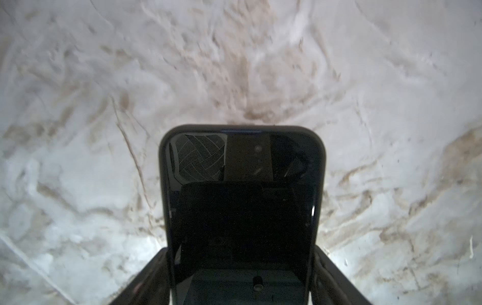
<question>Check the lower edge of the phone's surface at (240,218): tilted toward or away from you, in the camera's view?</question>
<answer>away from me</answer>
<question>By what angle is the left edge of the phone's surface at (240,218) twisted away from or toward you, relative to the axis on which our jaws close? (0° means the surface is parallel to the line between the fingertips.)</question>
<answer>away from me by 2°</answer>
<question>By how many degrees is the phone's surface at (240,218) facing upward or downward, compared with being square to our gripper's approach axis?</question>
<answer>upward by 17°</answer>
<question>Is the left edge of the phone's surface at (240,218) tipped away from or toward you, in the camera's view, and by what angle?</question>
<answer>away from me by 2°</answer>
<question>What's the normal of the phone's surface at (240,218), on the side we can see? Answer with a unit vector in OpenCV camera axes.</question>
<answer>[-0.02, 0.13, -0.99]</answer>
